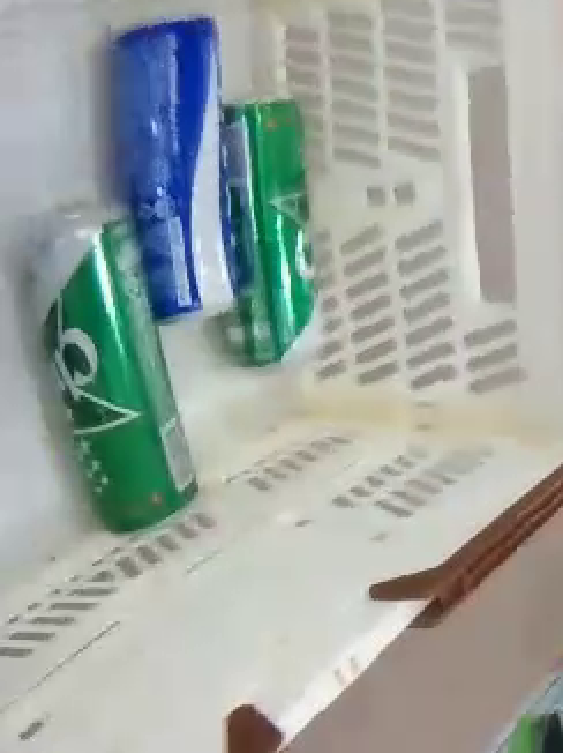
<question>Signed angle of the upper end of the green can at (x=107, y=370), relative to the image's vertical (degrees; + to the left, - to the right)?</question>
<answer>15</answer>
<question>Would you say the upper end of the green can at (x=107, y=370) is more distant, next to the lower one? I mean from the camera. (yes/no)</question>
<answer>No</answer>
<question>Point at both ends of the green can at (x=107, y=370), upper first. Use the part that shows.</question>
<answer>(x=72, y=212) and (x=156, y=525)</answer>
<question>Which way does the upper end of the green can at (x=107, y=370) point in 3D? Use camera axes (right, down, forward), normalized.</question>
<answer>x=-0.21, y=-0.91, z=-0.37</answer>
